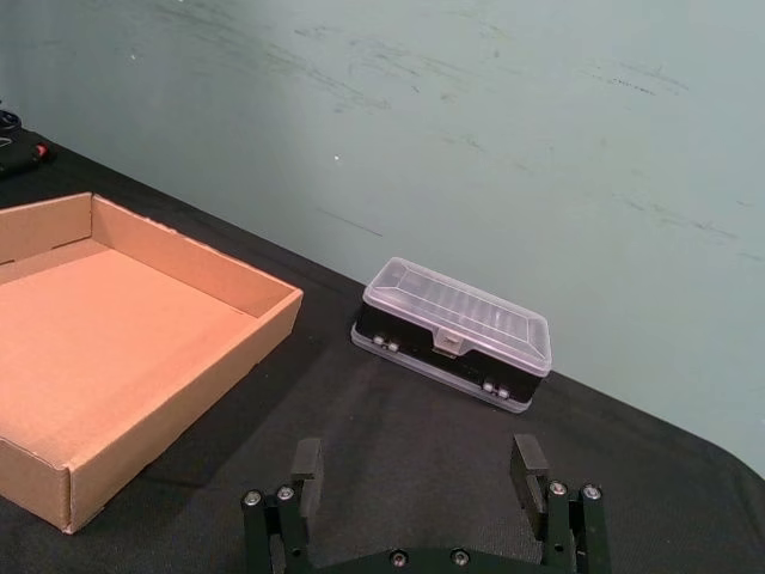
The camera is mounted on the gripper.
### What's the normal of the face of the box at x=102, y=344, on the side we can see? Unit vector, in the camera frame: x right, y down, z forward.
[0.31, -0.84, -0.46]

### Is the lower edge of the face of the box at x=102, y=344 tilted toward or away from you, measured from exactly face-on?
Toward

